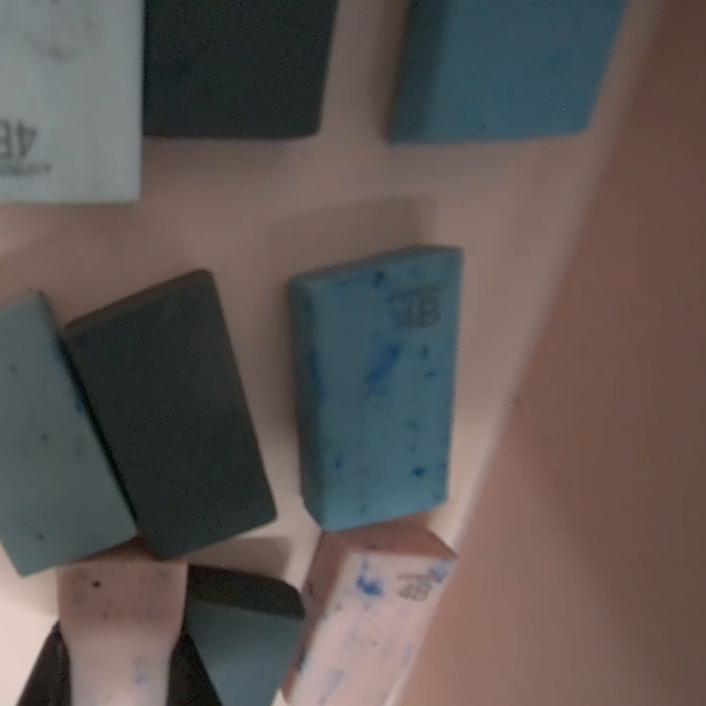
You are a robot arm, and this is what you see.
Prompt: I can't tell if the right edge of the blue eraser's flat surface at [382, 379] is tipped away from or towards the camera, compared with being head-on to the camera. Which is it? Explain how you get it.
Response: Normal (right, down, forward): x=0.47, y=0.33, z=-0.82
Result: Away

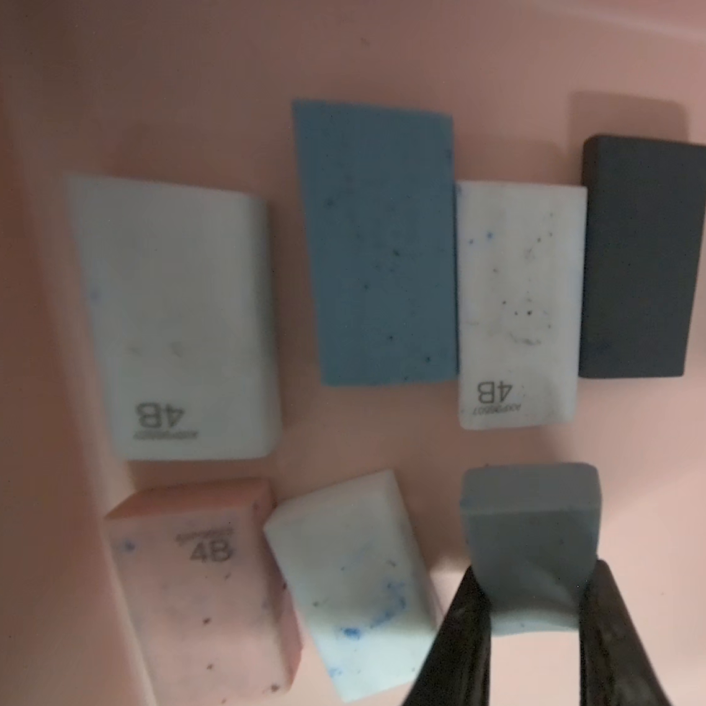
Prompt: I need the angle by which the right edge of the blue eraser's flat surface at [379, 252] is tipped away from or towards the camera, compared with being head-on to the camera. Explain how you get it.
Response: Normal (right, down, forward): x=-0.16, y=0.28, z=-0.95
Result: 7° towards

